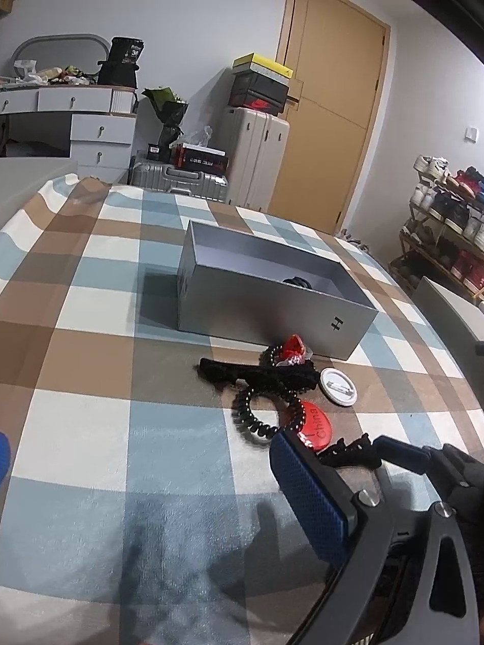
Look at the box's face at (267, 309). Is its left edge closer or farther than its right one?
Closer.
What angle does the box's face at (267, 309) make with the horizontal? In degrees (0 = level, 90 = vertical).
89 degrees.
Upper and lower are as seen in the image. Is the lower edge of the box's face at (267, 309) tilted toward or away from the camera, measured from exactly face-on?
Away.
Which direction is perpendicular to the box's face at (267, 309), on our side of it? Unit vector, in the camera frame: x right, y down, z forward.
(0.18, 0.61, -0.77)
